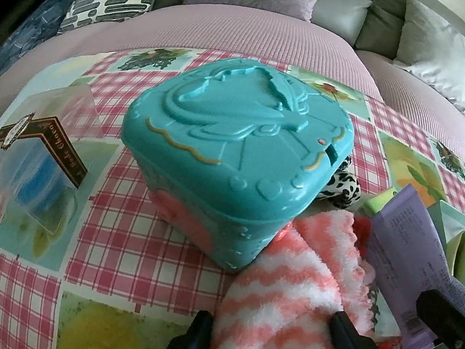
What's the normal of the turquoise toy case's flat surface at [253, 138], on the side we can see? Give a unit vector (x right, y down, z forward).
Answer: [0.12, -0.56, -0.82]
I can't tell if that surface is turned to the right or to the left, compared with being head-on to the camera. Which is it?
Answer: Right
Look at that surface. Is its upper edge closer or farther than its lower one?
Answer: Farther
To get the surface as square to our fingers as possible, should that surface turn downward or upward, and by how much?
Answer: Turn it 30° down
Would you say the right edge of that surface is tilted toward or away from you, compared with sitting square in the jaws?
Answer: Away
